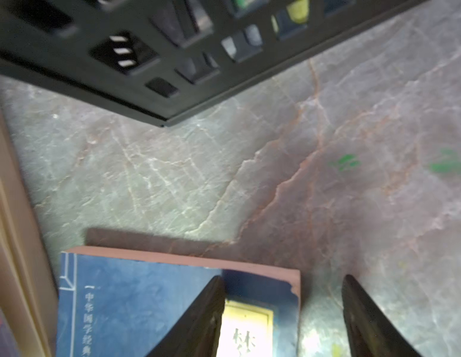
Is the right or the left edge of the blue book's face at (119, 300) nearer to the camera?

the right edge

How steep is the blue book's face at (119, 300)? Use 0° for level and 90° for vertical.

3 deg

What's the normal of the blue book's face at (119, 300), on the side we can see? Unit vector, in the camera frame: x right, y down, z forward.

[-0.32, 0.02, -0.95]

